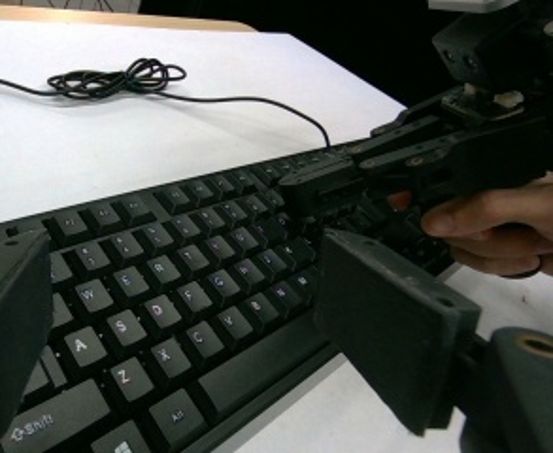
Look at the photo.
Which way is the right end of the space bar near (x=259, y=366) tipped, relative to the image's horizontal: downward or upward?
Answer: upward
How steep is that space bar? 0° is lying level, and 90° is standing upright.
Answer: 1°
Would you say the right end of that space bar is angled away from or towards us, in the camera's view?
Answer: away from us
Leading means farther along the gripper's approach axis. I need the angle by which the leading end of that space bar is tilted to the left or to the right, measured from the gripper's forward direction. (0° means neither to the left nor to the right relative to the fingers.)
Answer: 51° to the right
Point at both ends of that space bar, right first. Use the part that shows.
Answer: (x=318, y=324) and (x=199, y=408)
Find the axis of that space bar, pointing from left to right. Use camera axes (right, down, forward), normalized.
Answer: (0.58, -0.24, 0.78)
